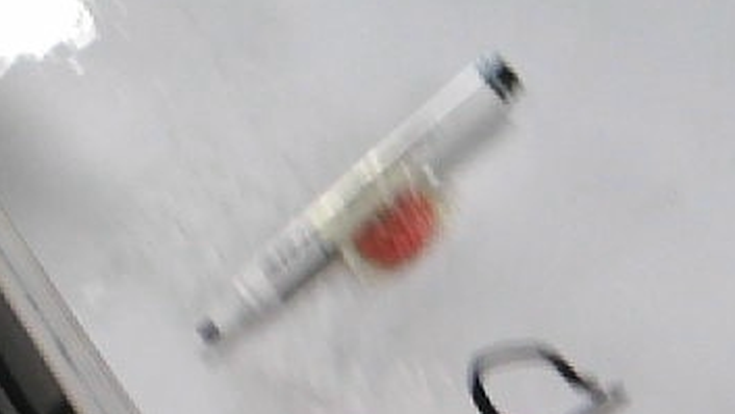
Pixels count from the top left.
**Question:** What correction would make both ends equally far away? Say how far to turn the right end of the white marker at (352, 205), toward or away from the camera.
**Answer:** Turn it 6 degrees away from the camera

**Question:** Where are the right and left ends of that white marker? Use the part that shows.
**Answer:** (508, 65) and (203, 338)

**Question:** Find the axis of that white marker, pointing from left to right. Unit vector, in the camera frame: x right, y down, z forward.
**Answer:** x=0.75, y=-0.66, z=-0.09

